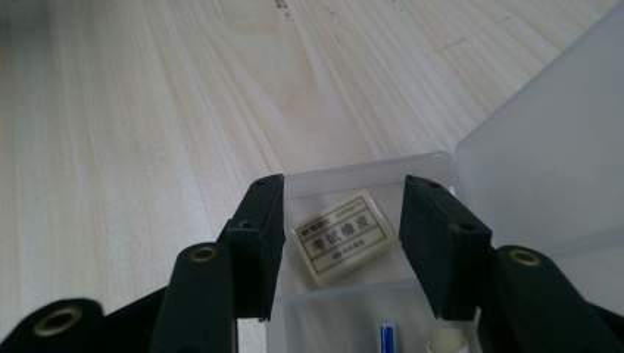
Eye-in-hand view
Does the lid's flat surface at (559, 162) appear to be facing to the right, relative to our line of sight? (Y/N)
N

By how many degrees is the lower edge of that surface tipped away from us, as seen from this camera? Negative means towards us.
7

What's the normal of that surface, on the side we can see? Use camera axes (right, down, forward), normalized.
[-0.99, 0.10, -0.08]

